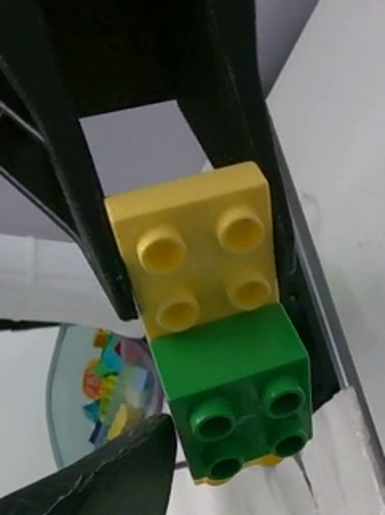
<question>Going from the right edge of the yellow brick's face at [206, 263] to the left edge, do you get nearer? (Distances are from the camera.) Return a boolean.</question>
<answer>True</answer>
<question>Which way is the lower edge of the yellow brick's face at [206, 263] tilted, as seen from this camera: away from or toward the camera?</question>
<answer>Away</answer>
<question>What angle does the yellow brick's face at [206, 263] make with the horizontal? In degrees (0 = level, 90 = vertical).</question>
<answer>88°</answer>
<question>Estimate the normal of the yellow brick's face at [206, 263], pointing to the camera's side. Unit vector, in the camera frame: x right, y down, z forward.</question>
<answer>[0.21, 0.50, -0.84]</answer>
